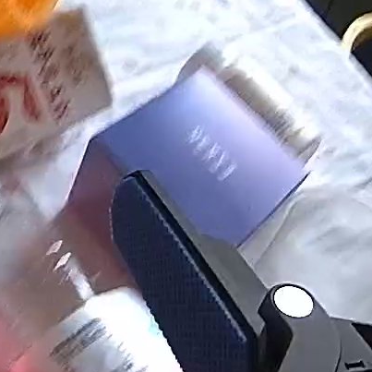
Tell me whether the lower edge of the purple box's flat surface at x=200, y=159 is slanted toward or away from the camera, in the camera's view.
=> Toward the camera.
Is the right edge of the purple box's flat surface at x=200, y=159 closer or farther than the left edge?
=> Farther.
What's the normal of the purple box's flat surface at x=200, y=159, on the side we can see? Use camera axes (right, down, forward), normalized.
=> (0.35, -0.54, -0.77)
